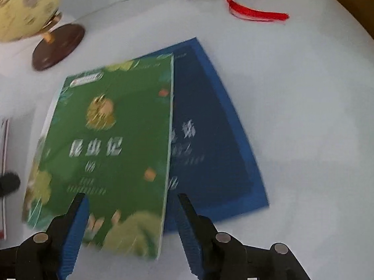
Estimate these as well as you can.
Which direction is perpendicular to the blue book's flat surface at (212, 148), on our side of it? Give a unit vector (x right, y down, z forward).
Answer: (-0.12, -0.42, -0.90)
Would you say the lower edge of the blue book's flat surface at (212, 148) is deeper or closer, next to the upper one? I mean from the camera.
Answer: closer
